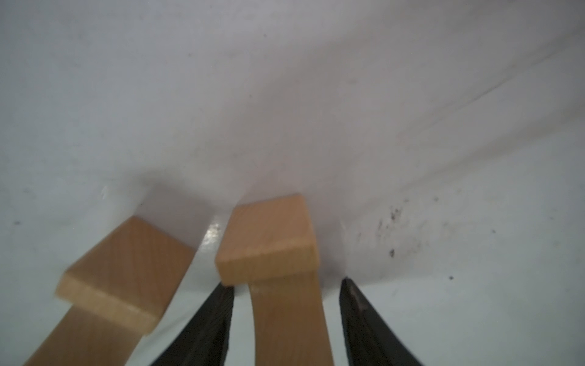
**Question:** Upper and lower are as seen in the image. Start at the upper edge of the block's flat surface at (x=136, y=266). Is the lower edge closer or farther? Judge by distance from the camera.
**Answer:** Closer.

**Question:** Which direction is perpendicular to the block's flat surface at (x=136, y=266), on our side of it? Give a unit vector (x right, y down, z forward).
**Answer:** [0.58, -0.76, -0.31]

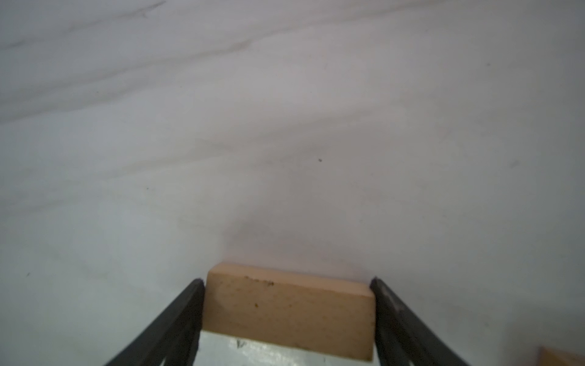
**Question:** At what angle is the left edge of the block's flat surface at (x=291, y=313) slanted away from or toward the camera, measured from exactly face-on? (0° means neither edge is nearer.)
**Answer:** Away by 5 degrees.

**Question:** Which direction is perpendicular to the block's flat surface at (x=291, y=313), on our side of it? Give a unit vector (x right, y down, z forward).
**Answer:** [-0.08, -0.12, -0.99]

